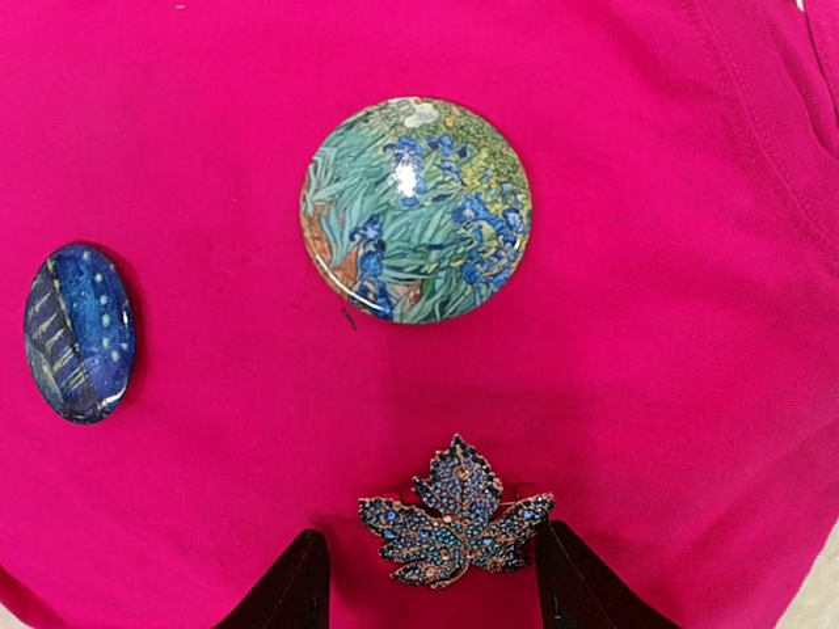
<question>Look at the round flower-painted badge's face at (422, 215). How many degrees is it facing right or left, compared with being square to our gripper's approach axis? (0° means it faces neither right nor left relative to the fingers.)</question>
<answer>left by 2°</answer>
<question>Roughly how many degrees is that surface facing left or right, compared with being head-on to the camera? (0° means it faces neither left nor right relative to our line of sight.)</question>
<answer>left by 2°</answer>
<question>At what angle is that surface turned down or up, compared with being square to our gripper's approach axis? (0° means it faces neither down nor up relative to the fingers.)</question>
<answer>up by 20°</answer>
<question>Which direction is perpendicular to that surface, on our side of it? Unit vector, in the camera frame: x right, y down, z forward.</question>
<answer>[-0.05, 0.09, -0.99]</answer>
